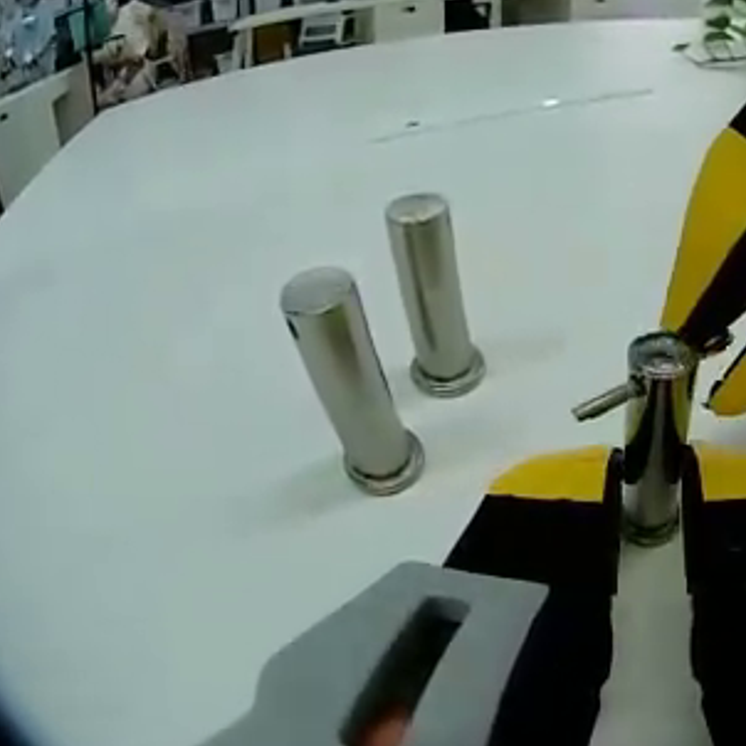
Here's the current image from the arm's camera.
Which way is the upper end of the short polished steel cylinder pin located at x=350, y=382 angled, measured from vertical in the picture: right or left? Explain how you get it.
Ends: upper x=311, y=269; lower x=399, y=491
Result: left

